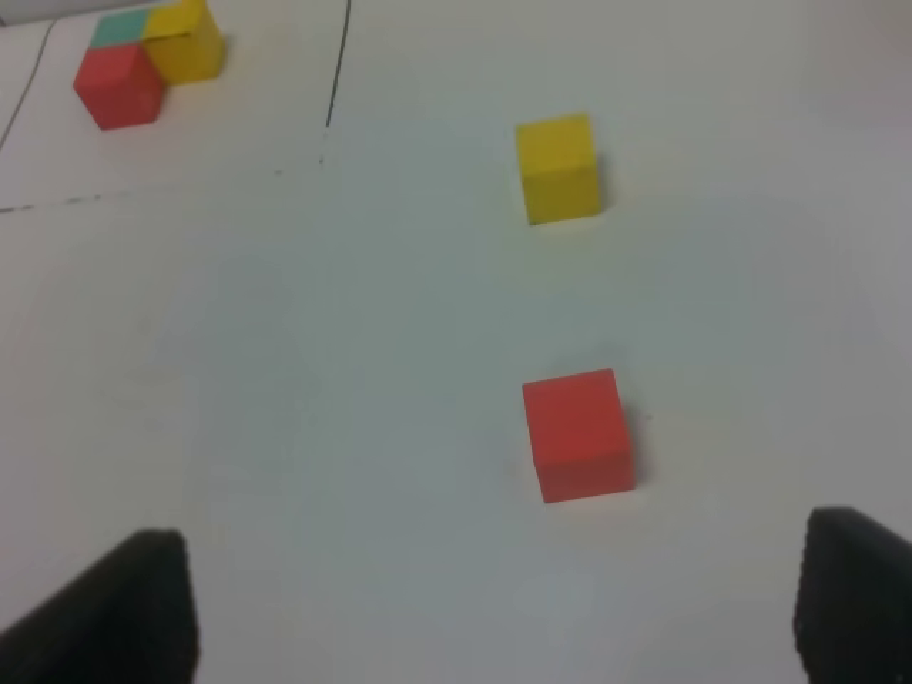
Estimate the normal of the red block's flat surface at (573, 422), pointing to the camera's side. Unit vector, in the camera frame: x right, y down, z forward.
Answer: x=-0.16, y=-0.59, z=-0.79
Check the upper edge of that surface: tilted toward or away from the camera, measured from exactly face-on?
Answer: Away.
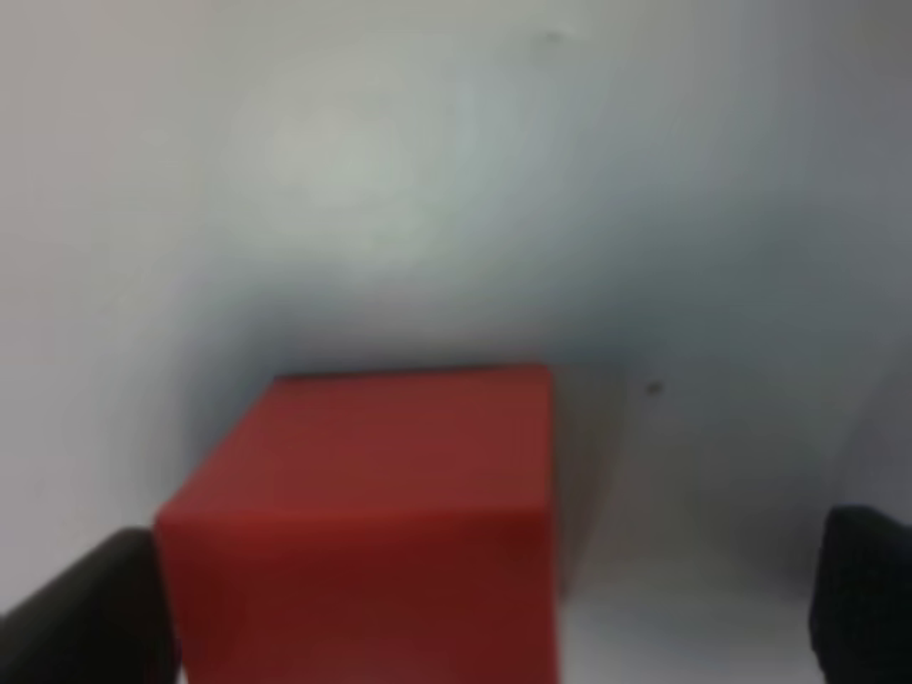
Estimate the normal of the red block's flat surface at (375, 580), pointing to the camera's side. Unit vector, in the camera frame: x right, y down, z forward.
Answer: x=-0.09, y=0.33, z=-0.94
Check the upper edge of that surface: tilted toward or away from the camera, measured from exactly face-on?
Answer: Toward.
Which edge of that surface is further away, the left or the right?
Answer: Left.
